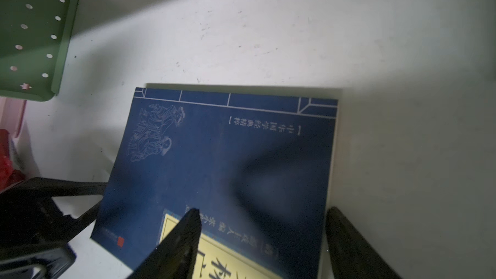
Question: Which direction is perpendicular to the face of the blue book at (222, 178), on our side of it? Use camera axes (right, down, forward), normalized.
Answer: x=-0.49, y=-0.05, z=-0.87

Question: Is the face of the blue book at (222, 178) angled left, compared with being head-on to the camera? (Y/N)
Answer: Y

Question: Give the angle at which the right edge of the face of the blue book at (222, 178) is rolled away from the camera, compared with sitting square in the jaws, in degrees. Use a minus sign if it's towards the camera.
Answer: -25

